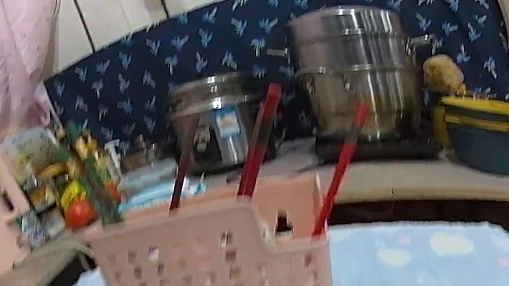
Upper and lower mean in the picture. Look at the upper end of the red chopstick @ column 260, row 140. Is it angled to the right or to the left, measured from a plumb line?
Right
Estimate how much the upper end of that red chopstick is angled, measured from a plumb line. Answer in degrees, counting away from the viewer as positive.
-17
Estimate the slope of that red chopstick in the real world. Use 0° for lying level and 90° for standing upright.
60 degrees
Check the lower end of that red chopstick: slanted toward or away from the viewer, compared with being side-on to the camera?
Away
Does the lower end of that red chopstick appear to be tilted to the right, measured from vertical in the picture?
No
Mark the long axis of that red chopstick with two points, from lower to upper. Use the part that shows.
column 244, row 198 and column 276, row 84
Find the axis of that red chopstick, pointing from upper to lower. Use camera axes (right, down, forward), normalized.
x=-0.23, y=0.89, z=0.39
